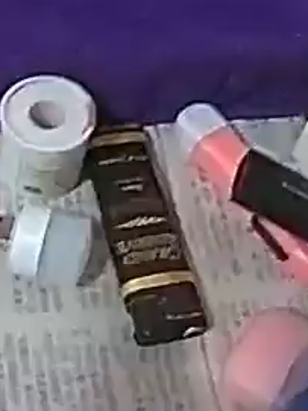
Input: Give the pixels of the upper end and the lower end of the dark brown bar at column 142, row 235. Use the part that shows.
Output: column 110, row 125 and column 174, row 345
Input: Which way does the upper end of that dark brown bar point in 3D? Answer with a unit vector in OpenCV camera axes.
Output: (-0.26, -0.84, 0.48)
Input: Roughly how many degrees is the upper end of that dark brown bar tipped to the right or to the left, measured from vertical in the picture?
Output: to the left by 16°
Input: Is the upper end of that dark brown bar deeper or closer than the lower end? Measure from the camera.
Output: deeper
